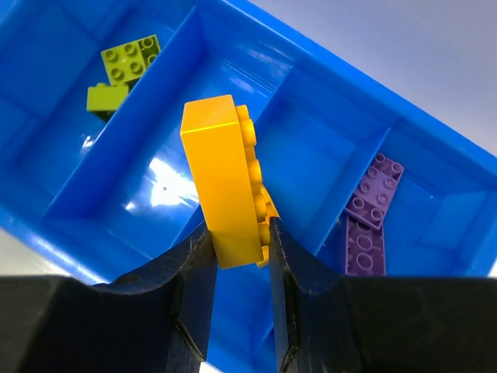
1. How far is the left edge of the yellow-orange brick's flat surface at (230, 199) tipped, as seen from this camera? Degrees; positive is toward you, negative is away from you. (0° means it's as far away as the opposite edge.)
3
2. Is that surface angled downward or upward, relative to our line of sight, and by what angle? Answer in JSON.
{"direction": "down", "degrees": 39}
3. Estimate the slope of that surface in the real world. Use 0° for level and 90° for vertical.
41 deg
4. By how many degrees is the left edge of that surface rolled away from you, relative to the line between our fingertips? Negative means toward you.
-6
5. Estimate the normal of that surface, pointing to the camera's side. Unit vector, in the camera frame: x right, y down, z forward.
[0.08, 0.59, -0.80]
